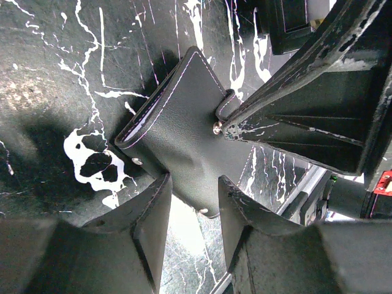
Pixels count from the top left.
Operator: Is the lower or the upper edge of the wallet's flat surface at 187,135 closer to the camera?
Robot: The upper edge.
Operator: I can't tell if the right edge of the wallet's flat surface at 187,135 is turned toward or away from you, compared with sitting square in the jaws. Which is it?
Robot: Away from me.
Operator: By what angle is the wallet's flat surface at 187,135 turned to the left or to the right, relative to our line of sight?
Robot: To the right by 43 degrees.
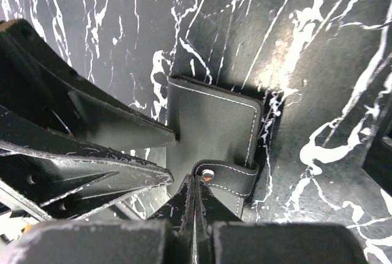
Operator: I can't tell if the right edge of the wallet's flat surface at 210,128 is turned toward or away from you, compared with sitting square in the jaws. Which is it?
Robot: Toward me.
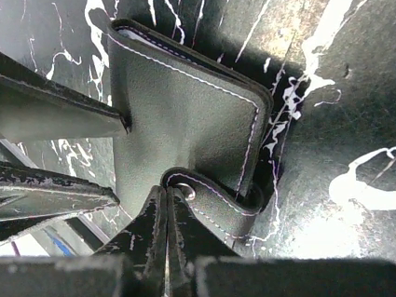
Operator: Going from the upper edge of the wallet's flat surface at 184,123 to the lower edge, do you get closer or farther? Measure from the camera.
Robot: Farther.
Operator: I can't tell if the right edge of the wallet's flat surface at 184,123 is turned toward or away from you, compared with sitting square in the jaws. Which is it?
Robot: Toward me.
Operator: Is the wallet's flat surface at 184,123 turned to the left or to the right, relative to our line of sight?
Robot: To the left.
